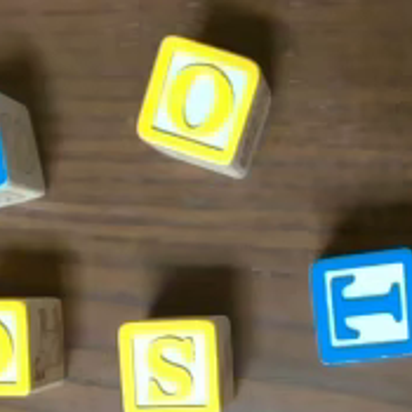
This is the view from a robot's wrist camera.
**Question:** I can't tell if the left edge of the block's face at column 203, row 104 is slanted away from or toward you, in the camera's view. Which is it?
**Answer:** away

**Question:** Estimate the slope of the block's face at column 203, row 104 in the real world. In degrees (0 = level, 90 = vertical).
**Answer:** 1°

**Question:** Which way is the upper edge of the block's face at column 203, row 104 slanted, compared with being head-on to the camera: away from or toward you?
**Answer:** away

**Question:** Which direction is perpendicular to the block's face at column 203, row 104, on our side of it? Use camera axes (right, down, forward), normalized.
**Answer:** x=-0.18, y=-0.10, z=-0.98

